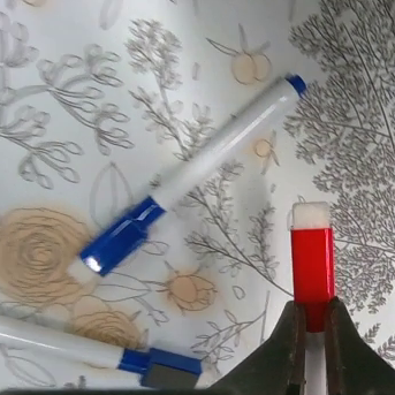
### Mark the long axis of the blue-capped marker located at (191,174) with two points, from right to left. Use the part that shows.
(301,78) and (75,277)

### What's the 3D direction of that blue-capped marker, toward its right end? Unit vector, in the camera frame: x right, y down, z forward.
[0.74, -0.68, 0.04]

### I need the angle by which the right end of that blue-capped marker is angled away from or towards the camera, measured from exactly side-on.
4 deg away from the camera.

